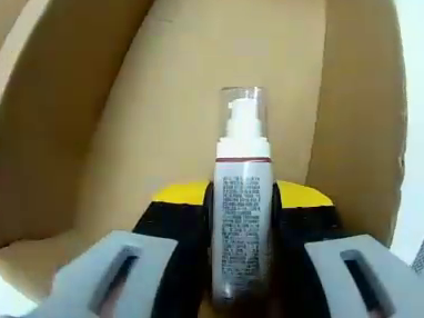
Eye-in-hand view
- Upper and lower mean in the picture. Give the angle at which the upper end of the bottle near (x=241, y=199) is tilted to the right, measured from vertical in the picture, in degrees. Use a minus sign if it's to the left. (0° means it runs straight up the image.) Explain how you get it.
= Ends: upper (x=244, y=87); lower (x=239, y=307)
Result: 1
